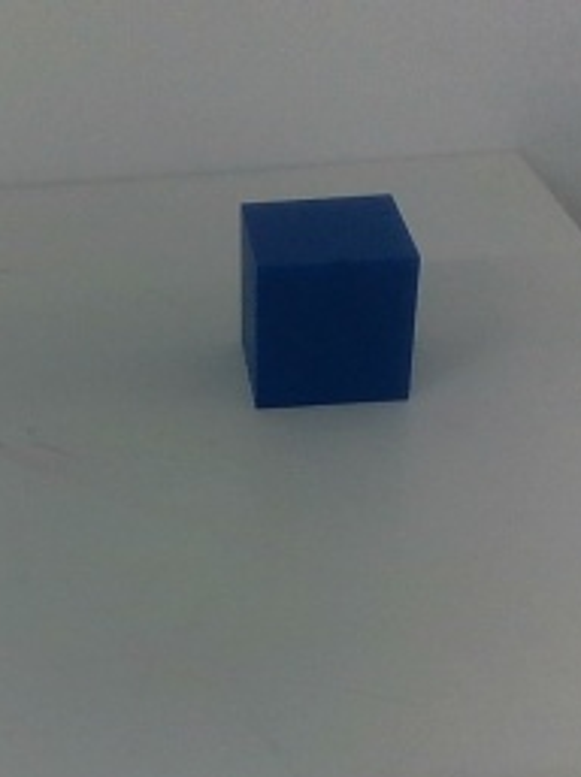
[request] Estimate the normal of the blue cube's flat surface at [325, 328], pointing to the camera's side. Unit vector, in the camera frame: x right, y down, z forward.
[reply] x=0.15, y=0.49, z=-0.86
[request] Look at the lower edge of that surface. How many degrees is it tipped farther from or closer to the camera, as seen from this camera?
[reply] Farther from the camera by 28°
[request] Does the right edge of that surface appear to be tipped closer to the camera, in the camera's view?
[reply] No
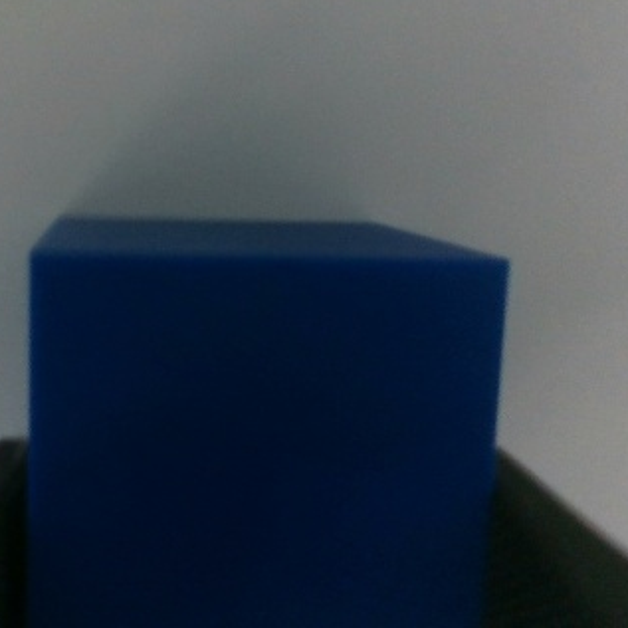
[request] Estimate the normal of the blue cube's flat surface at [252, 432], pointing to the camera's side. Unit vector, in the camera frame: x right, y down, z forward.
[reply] x=0.18, y=0.15, z=-0.97
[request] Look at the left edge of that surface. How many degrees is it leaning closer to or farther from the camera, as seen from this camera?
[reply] Closer to the camera by 7°
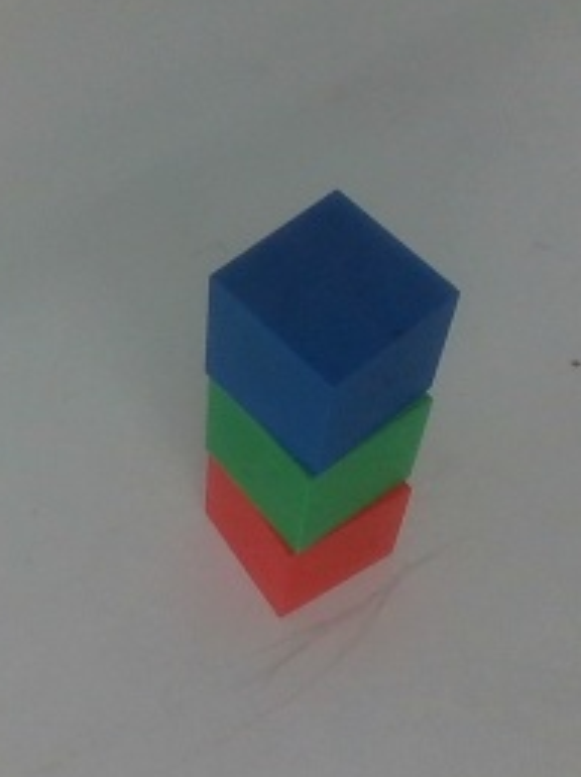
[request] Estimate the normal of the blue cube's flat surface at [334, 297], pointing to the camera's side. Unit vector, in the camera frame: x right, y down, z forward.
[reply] x=0.04, y=-0.44, z=-0.90
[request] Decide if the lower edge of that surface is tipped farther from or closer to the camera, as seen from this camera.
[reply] Closer to the camera
